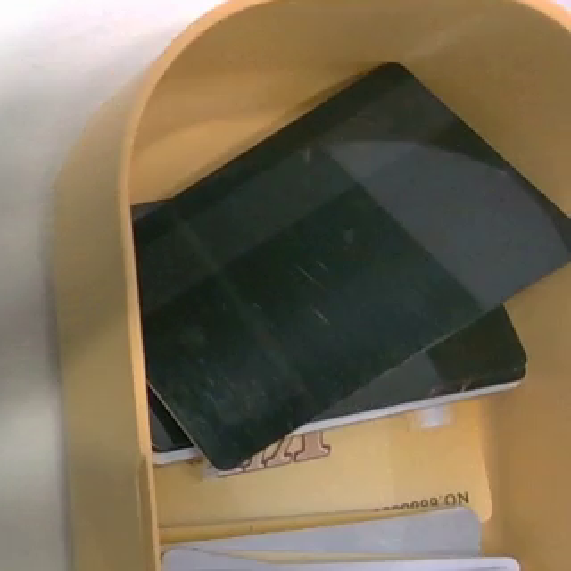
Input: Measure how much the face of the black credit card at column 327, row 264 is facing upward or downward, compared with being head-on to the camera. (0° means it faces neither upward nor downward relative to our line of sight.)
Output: 20° up
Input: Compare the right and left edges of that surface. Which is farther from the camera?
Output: right
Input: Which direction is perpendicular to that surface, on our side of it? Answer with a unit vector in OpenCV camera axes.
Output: [0.37, -0.30, -0.88]
